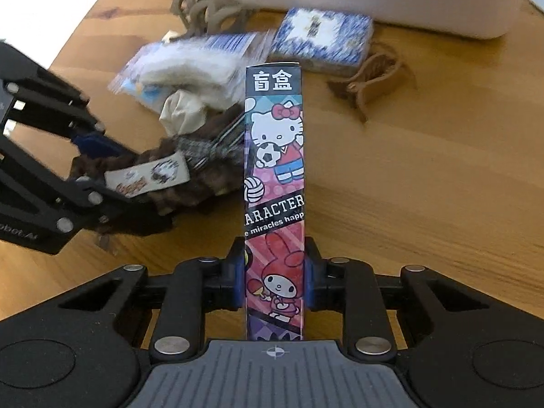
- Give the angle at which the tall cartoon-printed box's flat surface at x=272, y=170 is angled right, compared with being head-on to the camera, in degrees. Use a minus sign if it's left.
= -3
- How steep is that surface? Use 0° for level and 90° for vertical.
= 19°.
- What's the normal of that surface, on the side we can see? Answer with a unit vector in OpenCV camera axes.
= x=-0.06, y=-0.04, z=-1.00
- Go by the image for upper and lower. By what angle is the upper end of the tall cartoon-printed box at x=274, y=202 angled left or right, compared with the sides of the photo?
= 0°.
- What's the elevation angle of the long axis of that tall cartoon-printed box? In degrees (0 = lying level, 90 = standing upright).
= 15°.
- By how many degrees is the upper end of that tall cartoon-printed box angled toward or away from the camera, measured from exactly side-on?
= Away from the camera by 2°.
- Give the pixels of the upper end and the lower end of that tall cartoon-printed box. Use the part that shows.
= x=274, y=63 and x=274, y=340
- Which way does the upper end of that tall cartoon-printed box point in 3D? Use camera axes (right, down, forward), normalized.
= x=0.00, y=-1.00, z=0.02
